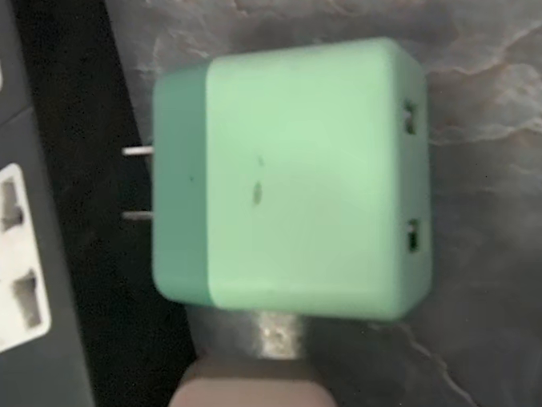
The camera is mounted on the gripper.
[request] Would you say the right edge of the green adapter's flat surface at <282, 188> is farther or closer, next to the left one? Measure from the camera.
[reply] Closer.
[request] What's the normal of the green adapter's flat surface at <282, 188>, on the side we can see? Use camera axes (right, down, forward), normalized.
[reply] (-0.42, 0.02, -0.91)
